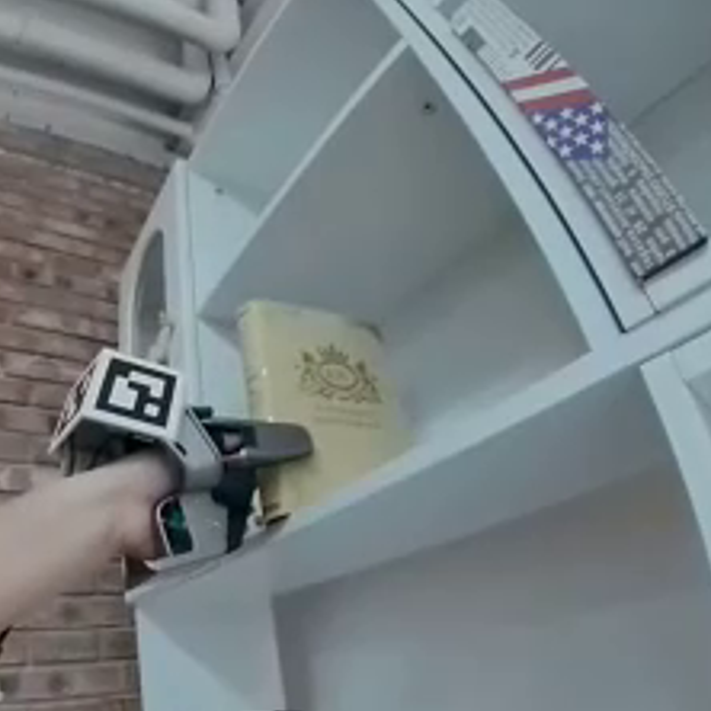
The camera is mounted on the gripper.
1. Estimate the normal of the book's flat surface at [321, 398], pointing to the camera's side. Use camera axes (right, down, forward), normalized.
(0.52, -0.54, -0.66)
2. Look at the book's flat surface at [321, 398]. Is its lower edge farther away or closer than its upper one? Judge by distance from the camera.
Closer
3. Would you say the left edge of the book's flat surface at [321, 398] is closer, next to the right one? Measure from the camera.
Yep
